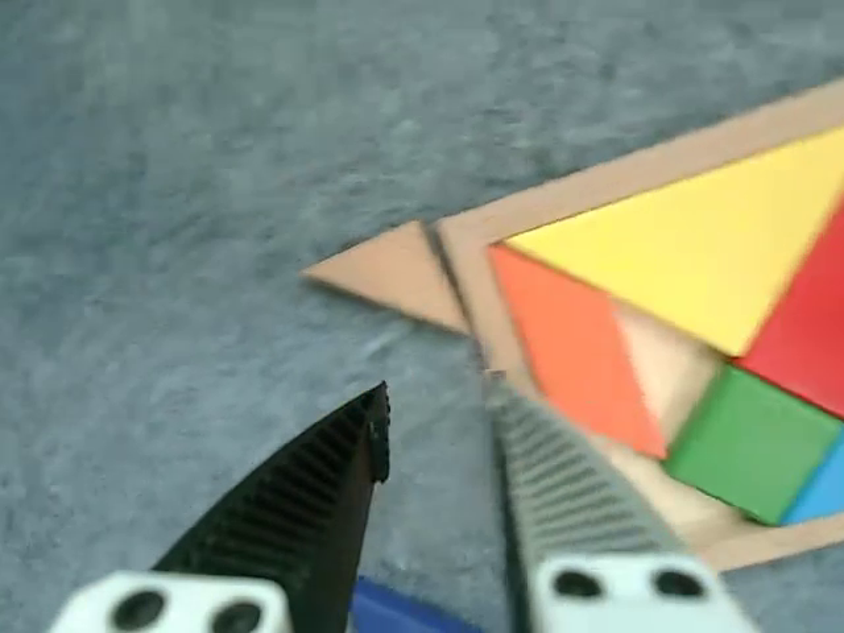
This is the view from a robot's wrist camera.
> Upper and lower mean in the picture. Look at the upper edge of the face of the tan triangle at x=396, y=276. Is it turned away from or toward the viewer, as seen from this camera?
Toward the viewer.
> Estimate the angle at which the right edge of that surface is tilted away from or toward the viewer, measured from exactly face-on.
Toward the viewer by 4°.
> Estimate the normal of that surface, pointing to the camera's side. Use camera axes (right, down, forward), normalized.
(-0.02, 0.22, -0.98)
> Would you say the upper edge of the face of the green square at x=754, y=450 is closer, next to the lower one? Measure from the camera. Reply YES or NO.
YES
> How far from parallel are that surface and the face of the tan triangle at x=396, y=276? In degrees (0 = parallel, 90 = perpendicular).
0°.
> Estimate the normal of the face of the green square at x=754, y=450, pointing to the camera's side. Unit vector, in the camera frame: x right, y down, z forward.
(-0.02, 0.21, -0.98)
